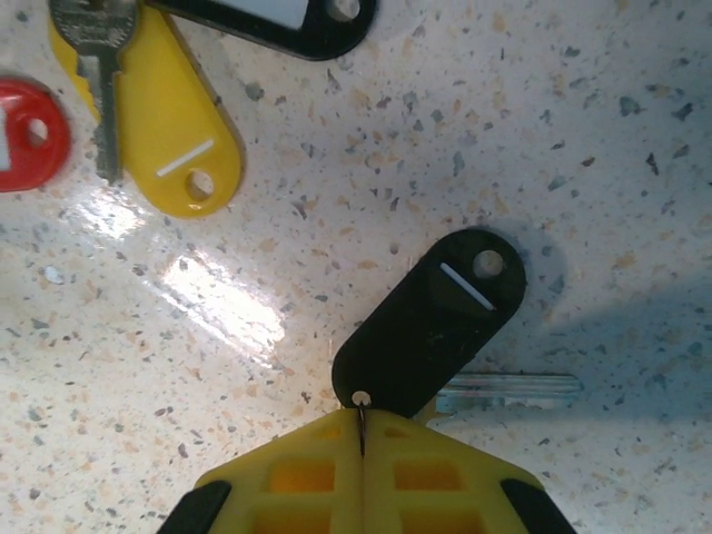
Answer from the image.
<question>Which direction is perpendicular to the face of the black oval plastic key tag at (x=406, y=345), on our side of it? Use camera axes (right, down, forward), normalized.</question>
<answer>(-0.16, 0.18, -0.97)</answer>
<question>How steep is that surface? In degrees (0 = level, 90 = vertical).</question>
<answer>6°</answer>
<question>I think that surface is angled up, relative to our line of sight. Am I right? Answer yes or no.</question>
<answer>no</answer>
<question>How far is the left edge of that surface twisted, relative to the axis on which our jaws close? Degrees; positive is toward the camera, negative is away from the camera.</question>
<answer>-9</answer>
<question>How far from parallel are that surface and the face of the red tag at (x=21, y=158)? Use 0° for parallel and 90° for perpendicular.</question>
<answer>8°</answer>
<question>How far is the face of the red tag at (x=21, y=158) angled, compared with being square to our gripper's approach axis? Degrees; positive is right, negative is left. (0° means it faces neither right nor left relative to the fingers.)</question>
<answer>-1</answer>
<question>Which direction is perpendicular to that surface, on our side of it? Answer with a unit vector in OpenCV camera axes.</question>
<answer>(-0.02, 0.16, -0.99)</answer>
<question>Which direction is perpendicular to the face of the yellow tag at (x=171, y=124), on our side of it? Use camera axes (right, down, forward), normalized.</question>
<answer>(-0.01, 0.25, -0.97)</answer>
